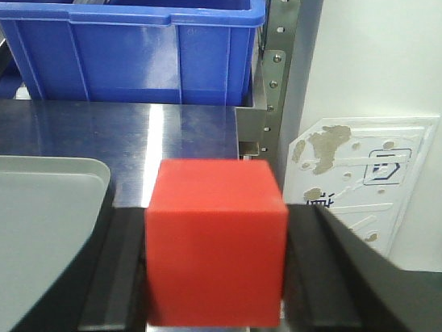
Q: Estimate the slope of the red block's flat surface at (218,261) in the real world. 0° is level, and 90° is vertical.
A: 71°
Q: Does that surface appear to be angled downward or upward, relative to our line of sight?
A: Downward
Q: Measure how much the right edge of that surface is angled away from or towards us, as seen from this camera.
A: 5° away from us
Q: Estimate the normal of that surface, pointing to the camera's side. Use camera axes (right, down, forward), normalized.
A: x=0.08, y=0.37, z=-0.92
